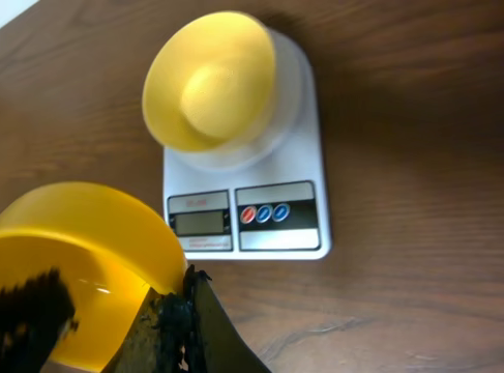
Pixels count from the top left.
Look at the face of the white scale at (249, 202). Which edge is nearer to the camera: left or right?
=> The right edge.
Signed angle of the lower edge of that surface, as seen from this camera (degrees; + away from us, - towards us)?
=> -3
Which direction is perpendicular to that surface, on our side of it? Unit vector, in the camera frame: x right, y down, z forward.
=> [-0.34, -0.09, -0.94]
